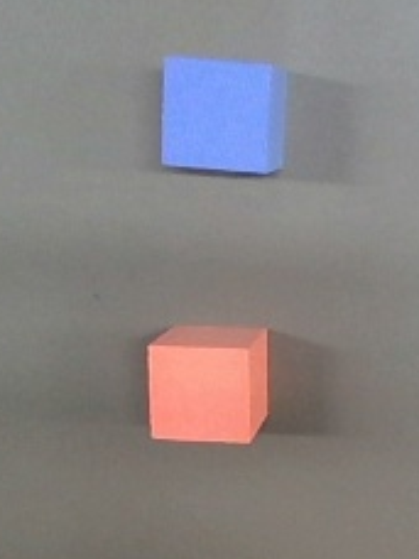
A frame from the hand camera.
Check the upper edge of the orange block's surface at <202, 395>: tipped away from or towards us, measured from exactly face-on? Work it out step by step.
Normal (right, down, forward): (-0.24, 0.16, -0.96)
Result: towards us
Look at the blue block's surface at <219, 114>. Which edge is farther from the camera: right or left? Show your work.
Normal (right, down, forward): (-0.23, 0.19, -0.95)
Result: the left edge
